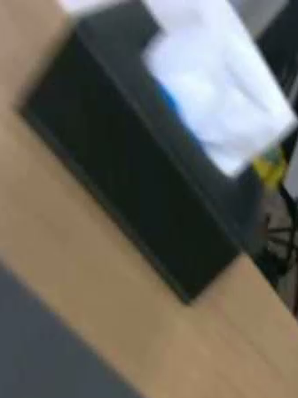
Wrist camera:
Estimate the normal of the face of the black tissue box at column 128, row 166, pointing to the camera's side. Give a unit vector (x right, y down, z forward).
[-0.34, 0.39, -0.85]
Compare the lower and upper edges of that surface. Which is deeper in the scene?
The lower edge.
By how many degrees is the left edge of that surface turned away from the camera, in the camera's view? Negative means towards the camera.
24
